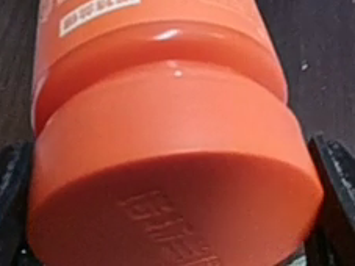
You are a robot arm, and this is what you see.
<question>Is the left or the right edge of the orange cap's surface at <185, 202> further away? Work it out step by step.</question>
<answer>Normal (right, down, forward): [0.12, 0.67, -0.73]
Result: right</answer>
